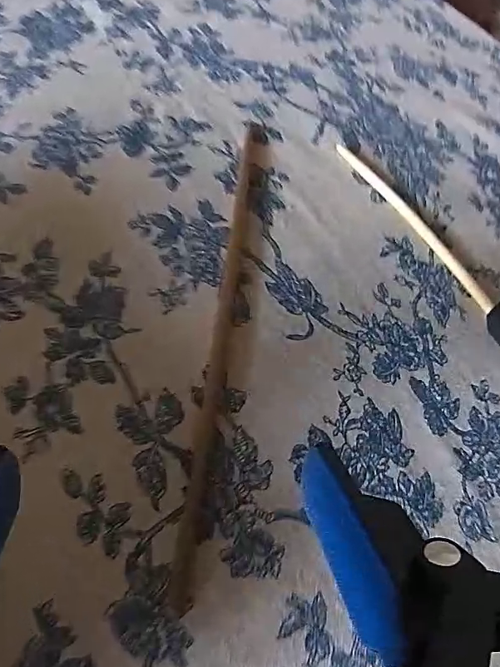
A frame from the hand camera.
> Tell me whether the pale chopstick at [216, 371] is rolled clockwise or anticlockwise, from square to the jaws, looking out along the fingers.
Clockwise.
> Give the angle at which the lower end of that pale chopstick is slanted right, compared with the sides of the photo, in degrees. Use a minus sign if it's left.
-9
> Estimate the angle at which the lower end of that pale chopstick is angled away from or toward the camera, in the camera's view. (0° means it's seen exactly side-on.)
32° toward the camera.
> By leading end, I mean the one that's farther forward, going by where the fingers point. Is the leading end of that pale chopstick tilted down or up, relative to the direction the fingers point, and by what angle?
46° up.
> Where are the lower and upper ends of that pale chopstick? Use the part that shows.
[172, 614] and [250, 124]
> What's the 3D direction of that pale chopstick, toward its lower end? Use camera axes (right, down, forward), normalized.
[-0.11, 0.87, -0.49]
